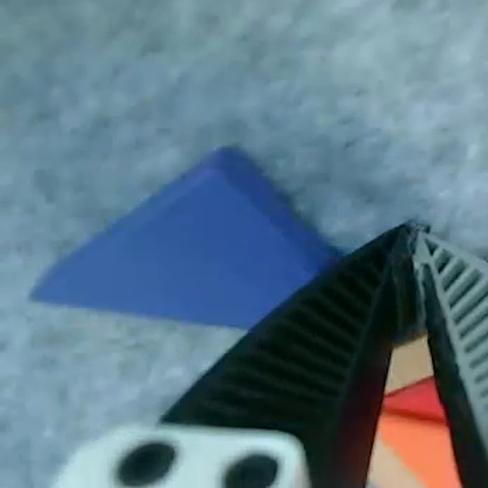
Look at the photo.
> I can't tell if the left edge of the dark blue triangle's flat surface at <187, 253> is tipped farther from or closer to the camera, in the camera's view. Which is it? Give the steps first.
Normal (right, down, forward): [-0.27, 0.60, -0.75]
Result: farther from the camera
